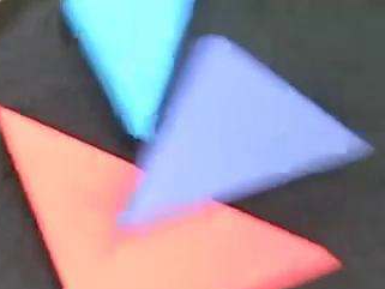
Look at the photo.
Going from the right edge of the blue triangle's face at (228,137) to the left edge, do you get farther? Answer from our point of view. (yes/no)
No

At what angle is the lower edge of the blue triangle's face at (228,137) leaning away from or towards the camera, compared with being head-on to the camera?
5 degrees away from the camera

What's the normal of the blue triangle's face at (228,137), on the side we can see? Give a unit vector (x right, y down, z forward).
x=0.40, y=0.08, z=-0.91

